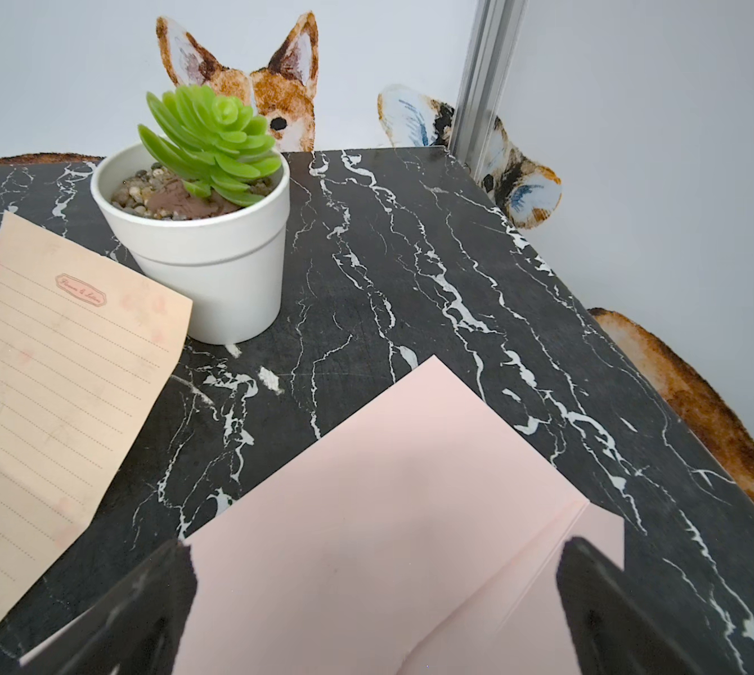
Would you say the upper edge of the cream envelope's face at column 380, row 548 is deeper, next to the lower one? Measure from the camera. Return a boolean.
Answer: true
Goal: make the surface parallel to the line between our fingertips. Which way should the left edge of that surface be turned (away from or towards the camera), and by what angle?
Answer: turn it 6° away from the camera
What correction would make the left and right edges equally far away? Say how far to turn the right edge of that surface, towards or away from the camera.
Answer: turn it 7° towards the camera
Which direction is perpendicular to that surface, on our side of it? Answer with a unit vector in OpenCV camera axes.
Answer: x=0.10, y=-0.65, z=-0.75
